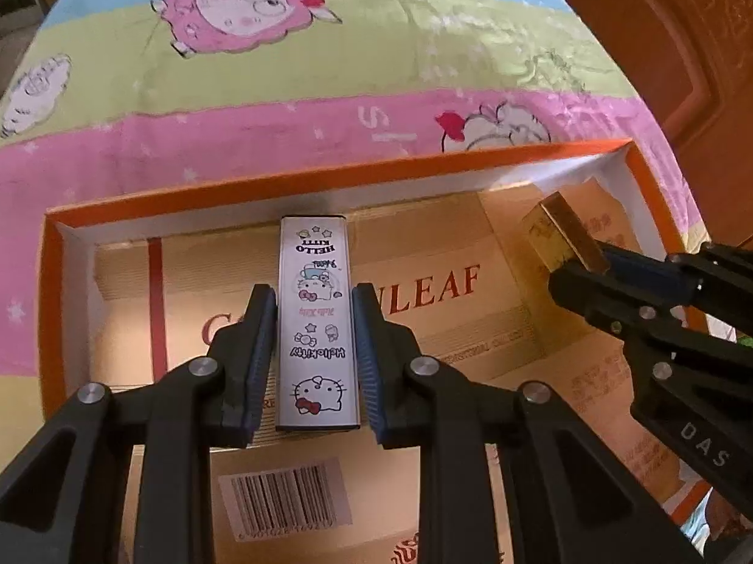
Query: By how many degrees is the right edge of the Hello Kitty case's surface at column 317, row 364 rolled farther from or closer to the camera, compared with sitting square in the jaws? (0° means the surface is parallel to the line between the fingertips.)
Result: farther from the camera by 3 degrees
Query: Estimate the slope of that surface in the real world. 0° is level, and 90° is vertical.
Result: 1 degree
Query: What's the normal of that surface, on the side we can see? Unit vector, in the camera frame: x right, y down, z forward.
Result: (0.21, -0.29, -0.93)
